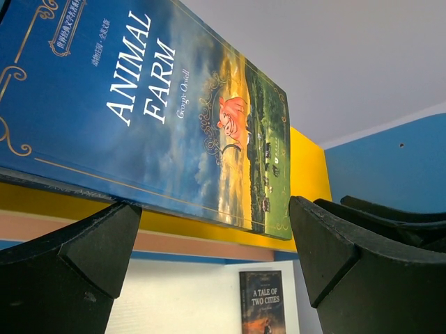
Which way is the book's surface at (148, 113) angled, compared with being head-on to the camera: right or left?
Right
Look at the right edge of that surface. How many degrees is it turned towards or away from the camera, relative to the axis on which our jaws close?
Away from the camera by 45°
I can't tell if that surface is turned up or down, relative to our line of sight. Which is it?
Up
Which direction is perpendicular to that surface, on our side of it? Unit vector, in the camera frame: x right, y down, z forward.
[0.70, -0.20, -0.68]
